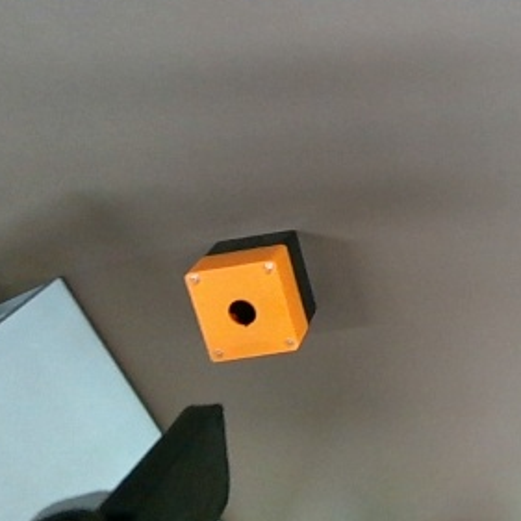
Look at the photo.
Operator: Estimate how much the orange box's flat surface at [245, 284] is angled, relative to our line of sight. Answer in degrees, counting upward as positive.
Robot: -27
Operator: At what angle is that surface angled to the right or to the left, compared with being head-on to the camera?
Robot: 20 degrees left
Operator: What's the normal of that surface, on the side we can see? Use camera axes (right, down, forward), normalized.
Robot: [-0.29, 0.41, -0.87]
